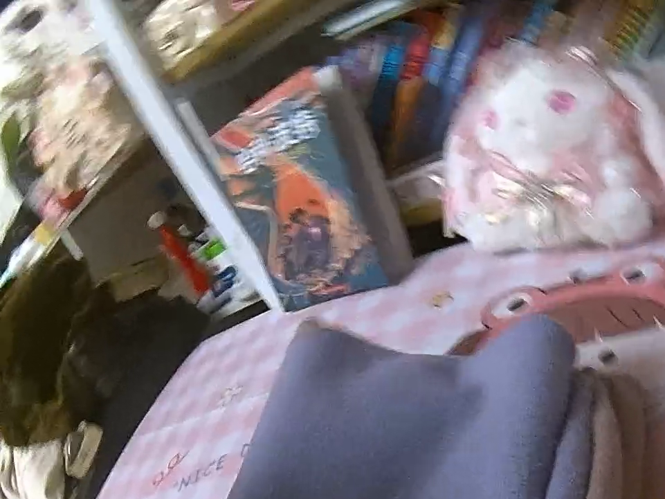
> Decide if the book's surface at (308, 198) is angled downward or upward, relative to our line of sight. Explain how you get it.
Normal (right, down, forward): [-0.62, 0.34, -0.70]
Result: Down
